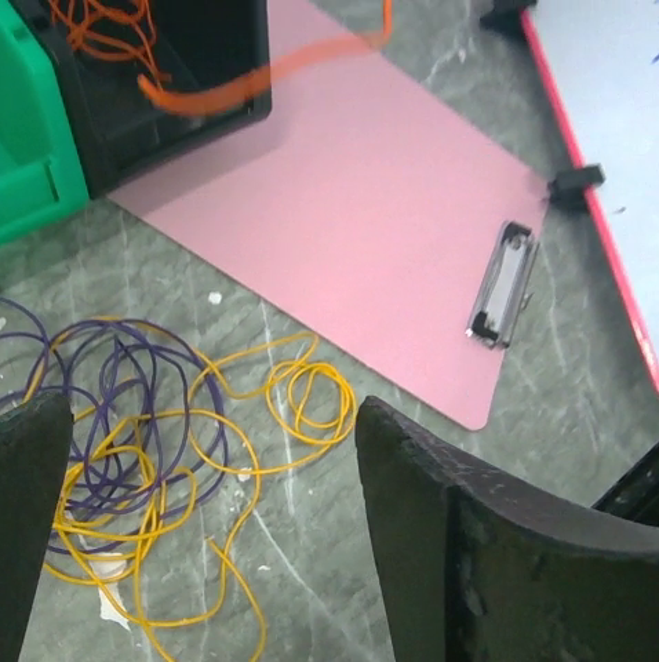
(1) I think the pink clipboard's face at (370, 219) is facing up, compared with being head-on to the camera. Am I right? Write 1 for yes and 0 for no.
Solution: 1
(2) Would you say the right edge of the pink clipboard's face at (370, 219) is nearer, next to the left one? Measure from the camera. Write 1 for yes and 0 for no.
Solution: 0
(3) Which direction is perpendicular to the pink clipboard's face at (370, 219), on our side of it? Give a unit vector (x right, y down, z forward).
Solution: x=0.48, y=-0.28, z=-0.83
